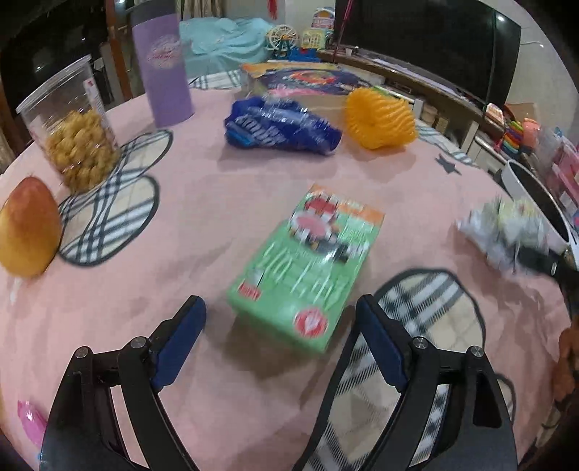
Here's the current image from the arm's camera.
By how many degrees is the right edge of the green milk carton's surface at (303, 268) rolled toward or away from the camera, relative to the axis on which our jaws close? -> 1° toward
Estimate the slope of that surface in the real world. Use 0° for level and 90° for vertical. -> 2°
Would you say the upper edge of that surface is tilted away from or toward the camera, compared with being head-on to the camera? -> away
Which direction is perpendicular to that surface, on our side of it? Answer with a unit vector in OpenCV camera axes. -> (0.04, -0.57, -0.82)
